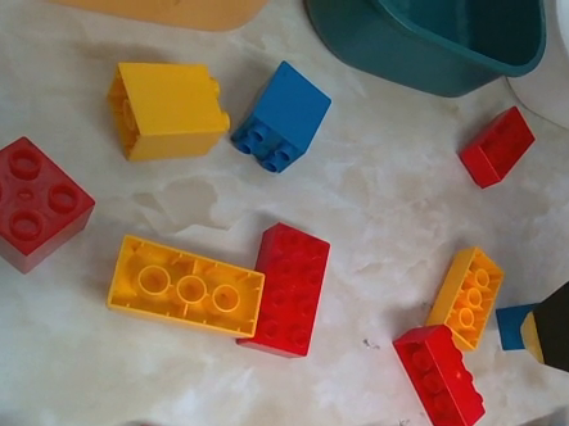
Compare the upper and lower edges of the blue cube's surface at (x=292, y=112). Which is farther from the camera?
Upper
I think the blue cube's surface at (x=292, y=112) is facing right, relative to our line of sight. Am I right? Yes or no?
Yes
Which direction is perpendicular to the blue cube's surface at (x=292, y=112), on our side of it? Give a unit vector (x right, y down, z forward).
[0.42, -0.27, -0.87]
